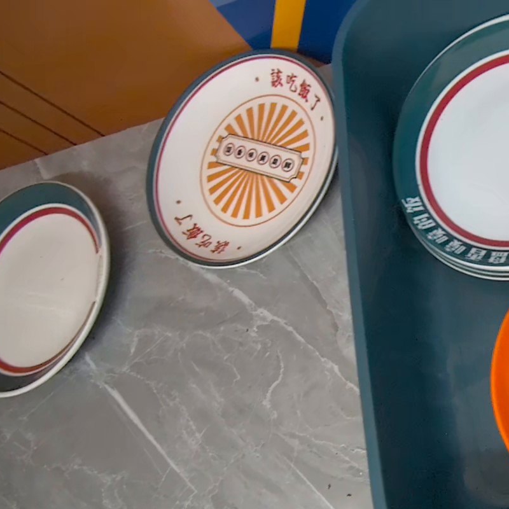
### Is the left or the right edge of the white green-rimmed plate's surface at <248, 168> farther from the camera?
The left edge.

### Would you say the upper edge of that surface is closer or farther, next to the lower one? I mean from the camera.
Farther.

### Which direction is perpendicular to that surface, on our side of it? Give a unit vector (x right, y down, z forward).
[-0.67, -0.34, -0.66]

